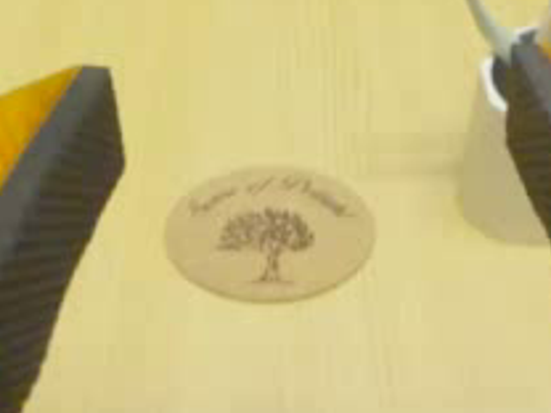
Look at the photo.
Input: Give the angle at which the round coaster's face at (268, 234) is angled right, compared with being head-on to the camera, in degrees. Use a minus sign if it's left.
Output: -5
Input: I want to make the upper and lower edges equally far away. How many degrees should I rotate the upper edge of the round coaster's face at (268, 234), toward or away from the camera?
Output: turn it 30° toward the camera
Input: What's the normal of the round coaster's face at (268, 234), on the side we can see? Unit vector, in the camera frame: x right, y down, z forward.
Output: x=-0.07, y=-0.53, z=-0.84
